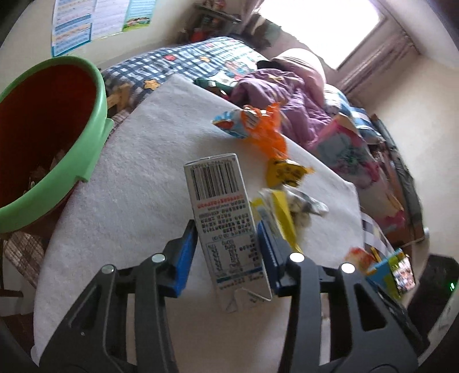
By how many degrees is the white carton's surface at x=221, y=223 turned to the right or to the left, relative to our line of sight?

2° right.

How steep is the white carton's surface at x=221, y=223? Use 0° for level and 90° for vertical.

27°.

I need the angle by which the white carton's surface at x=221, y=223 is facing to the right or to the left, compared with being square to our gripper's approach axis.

4° right.

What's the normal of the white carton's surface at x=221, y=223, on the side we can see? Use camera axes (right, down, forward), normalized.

(0.09, -0.20, -0.98)

